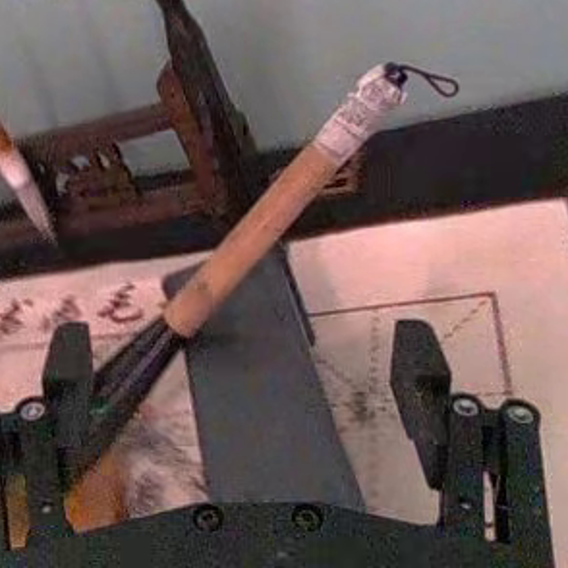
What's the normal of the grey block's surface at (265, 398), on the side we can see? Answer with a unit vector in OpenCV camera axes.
[-0.25, -0.70, -0.67]
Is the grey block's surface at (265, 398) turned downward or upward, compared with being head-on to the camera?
Up
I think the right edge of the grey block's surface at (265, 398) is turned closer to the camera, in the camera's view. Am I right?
Yes
